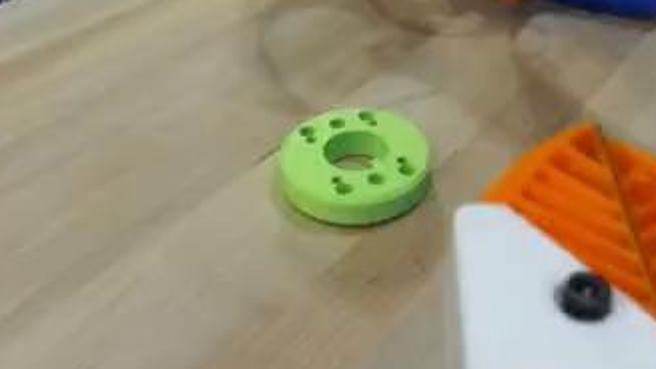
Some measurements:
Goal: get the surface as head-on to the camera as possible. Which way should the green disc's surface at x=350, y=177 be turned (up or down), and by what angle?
turn it down by 48 deg
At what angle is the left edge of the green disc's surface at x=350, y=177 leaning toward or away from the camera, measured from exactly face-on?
away by 4 deg
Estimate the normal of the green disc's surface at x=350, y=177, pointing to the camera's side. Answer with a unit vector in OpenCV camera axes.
[-0.06, -0.74, -0.67]
